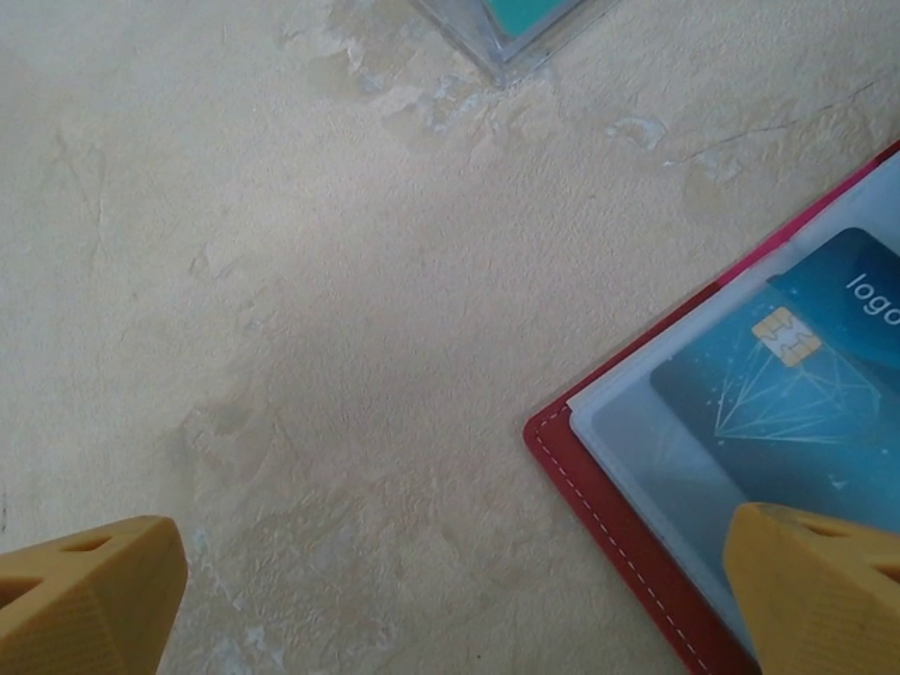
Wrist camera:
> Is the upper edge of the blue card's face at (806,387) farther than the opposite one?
Yep.
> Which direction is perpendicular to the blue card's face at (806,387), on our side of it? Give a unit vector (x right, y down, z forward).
(-0.31, -0.30, -0.90)
